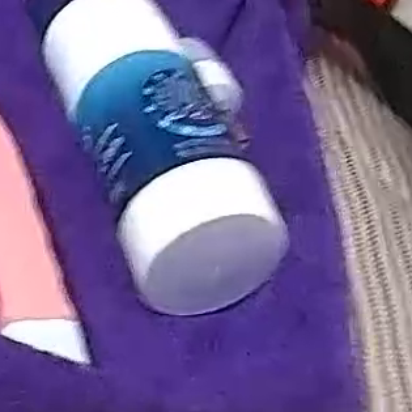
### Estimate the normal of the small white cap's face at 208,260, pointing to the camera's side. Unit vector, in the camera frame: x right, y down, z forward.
x=0.35, y=0.71, z=-0.61

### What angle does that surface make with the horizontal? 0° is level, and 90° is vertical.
86°

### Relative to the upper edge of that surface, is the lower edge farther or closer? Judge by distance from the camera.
Farther

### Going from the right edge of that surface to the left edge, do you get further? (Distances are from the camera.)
No

